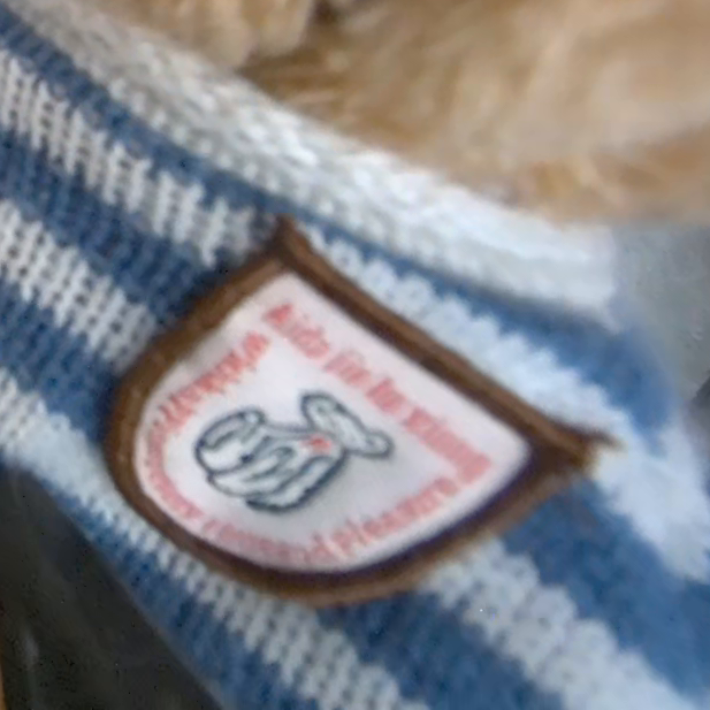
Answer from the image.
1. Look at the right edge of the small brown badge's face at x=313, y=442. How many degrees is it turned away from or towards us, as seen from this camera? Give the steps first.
Normal (right, down, forward): (0.30, 0.41, -0.86)
Result: 17° away from us
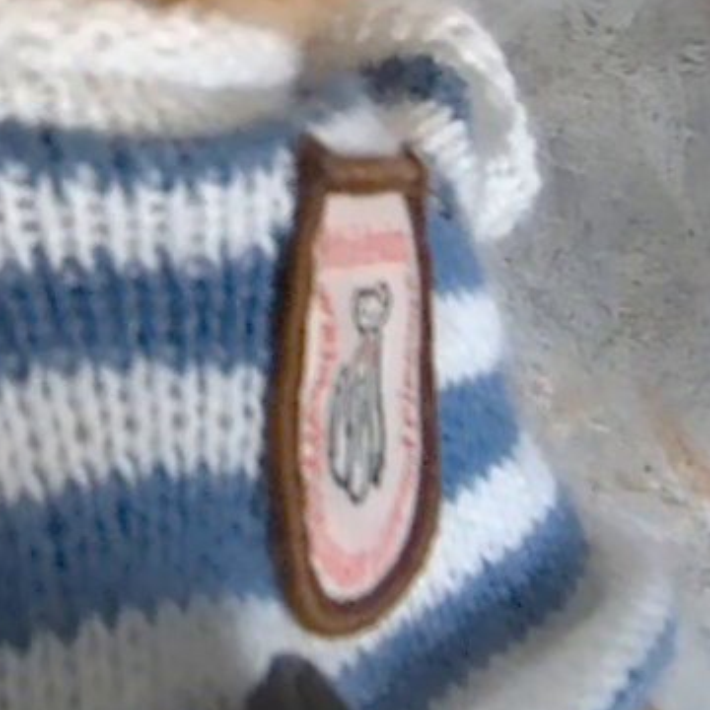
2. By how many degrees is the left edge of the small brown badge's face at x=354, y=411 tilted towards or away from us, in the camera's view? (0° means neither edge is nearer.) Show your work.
Normal (right, down, forward): (0.89, 0.07, -0.44)
Result: 64° towards us
